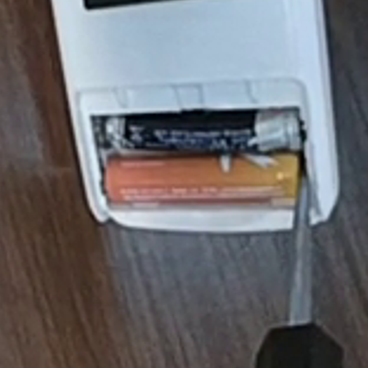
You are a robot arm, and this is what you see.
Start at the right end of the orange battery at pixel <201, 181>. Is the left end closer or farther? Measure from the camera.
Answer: farther
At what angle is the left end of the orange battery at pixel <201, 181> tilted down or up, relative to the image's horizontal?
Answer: 0°
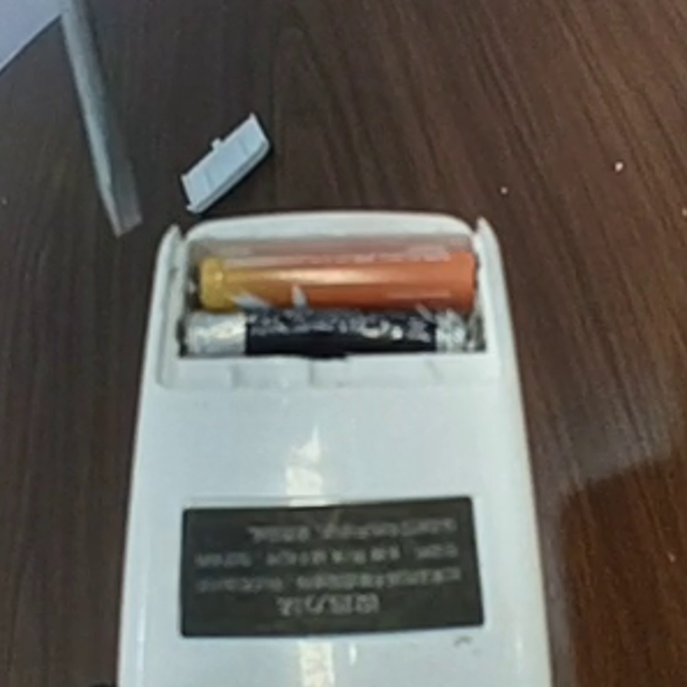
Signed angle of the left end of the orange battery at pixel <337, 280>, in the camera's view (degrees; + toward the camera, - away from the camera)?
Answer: 0
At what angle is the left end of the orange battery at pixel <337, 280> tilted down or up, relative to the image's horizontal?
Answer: 1° down
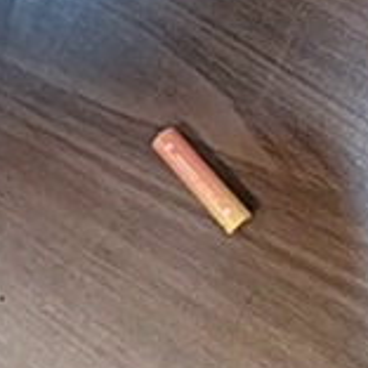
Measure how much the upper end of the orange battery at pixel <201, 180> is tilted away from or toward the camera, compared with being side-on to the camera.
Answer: 8° away from the camera
